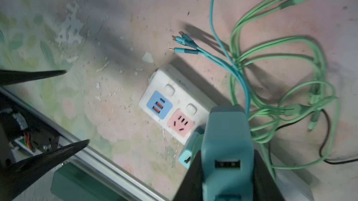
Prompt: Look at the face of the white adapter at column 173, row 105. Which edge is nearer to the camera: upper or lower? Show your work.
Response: Normal (right, down, forward): [-0.44, 0.42, -0.79]
Result: the upper edge

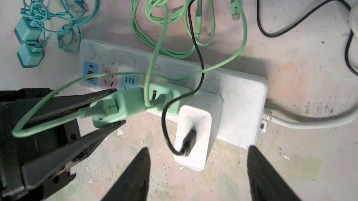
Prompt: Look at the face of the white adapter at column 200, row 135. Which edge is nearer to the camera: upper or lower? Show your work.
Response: Normal (right, down, forward): [-0.45, 0.28, -0.85]
Result: the upper edge

